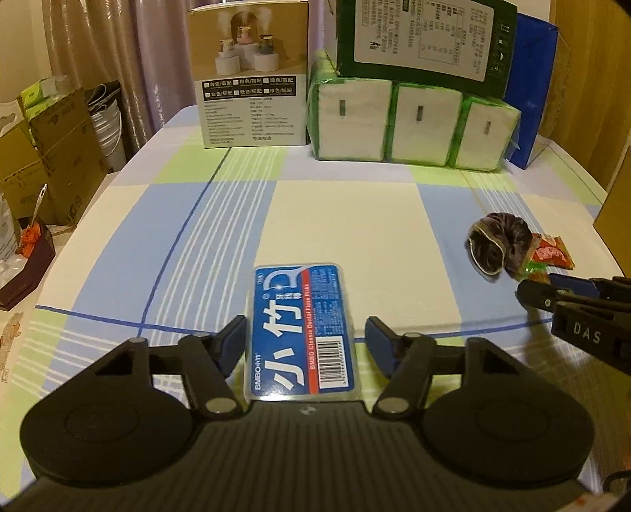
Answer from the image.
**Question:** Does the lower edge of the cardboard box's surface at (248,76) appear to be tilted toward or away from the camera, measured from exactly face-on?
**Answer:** away

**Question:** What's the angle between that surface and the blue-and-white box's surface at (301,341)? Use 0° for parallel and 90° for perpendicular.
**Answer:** 85°

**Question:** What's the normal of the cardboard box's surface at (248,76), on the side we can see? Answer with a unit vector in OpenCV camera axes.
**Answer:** (0.00, 0.72, -0.69)

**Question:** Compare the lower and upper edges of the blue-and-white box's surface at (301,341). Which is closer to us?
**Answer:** lower

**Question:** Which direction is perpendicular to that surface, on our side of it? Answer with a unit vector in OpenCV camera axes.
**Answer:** (0.01, -0.63, -0.78)

